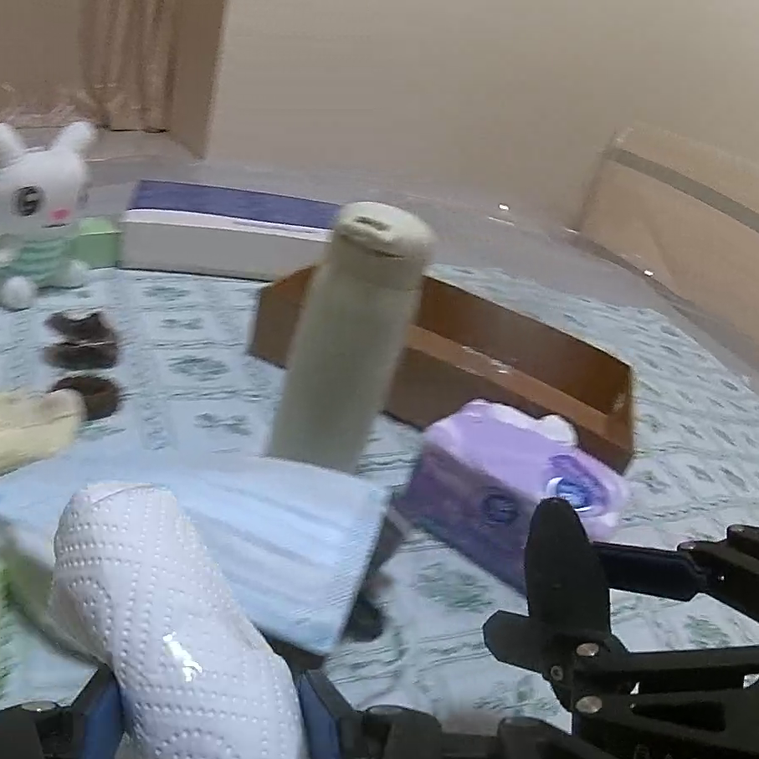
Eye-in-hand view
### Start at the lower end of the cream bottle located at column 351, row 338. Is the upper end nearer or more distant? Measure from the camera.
Nearer.

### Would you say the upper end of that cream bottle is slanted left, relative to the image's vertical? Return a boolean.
False

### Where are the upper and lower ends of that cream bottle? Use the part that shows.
column 392, row 206 and column 308, row 470

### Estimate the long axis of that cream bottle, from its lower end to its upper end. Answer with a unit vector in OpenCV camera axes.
[0.32, -0.87, -0.37]

